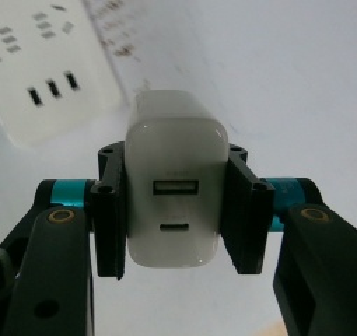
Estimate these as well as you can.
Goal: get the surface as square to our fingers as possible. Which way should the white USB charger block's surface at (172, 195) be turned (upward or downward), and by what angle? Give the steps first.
Normal (right, down, forward): x=0.14, y=0.32, z=-0.94
Fingers: x=-0.12, y=-0.31, z=0.94
Result: Turn it up by 1°
